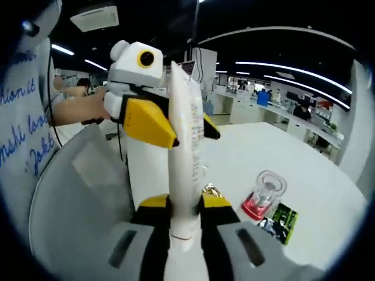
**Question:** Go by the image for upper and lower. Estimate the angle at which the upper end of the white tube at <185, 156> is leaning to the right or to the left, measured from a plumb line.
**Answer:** 5 degrees left

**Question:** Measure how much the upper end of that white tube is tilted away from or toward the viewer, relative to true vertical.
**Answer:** 27 degrees away

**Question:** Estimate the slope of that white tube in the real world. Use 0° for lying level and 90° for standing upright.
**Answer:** 63 degrees

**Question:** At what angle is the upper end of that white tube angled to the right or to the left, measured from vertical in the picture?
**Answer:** 1 degree right

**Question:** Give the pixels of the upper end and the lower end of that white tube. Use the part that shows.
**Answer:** <186, 62> and <184, 250>

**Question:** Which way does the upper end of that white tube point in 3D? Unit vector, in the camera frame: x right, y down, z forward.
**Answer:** [0.01, -1.00, 0.00]

